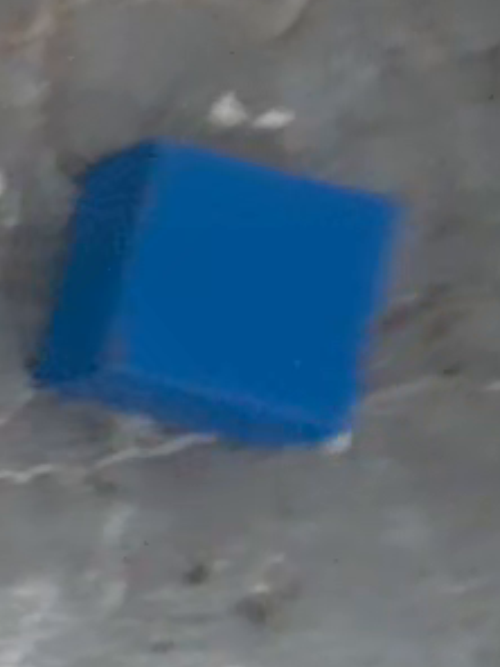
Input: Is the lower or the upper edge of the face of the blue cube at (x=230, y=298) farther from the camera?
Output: upper
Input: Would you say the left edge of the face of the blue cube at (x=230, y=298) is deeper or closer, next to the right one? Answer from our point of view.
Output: closer
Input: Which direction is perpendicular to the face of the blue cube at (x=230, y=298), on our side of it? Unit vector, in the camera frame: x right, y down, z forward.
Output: [0.56, -0.14, -0.82]
